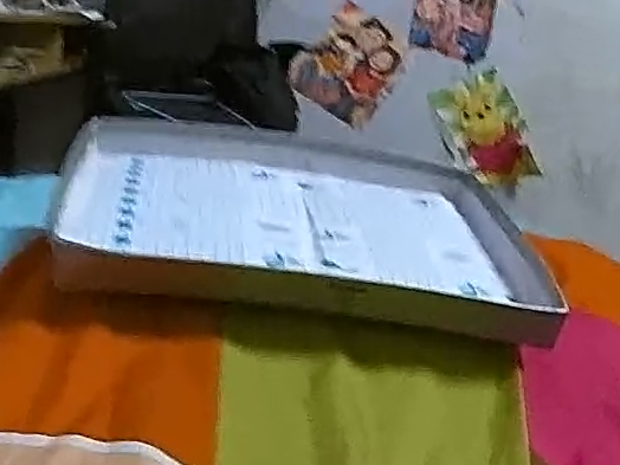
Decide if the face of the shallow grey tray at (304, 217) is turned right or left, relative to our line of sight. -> Right.
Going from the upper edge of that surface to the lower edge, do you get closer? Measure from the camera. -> Yes.
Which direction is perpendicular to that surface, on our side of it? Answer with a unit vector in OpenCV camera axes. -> [0.20, -0.86, -0.46]
